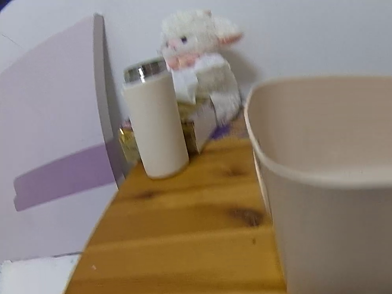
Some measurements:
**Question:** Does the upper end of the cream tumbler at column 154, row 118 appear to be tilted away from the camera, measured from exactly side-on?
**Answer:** No

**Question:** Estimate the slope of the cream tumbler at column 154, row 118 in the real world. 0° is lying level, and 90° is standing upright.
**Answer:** 89 deg

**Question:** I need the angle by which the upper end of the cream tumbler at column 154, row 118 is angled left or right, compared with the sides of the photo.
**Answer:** 13 deg left

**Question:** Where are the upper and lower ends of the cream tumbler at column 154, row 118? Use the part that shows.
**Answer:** column 143, row 61 and column 169, row 176

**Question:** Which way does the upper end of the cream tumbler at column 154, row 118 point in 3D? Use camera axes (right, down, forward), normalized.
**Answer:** (-0.21, -0.90, -0.38)

